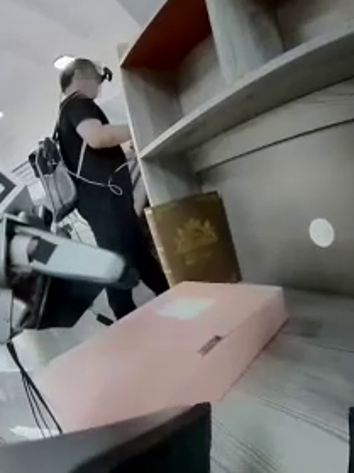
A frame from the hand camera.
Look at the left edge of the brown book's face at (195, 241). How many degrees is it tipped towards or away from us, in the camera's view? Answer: 24 degrees towards us
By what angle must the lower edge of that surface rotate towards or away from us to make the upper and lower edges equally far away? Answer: turn it 1 degree towards us
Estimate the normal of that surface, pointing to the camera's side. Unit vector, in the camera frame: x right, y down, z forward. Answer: x=0.35, y=0.00, z=-0.94
